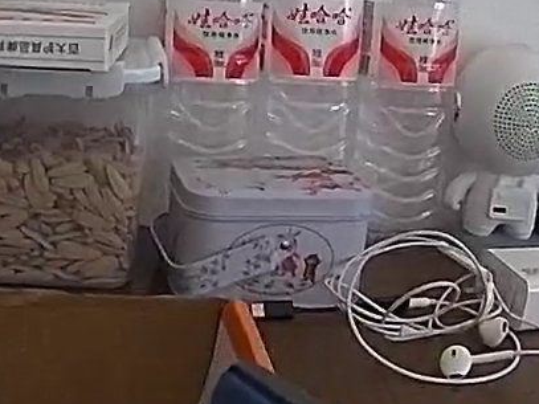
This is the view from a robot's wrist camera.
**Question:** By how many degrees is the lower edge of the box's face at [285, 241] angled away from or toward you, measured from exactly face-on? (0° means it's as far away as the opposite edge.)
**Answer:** 13 deg away from me

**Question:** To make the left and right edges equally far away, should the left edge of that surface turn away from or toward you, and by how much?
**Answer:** turn it 20 deg away from me

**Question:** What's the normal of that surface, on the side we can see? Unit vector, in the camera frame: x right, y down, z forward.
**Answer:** [0.32, 0.17, -0.93]

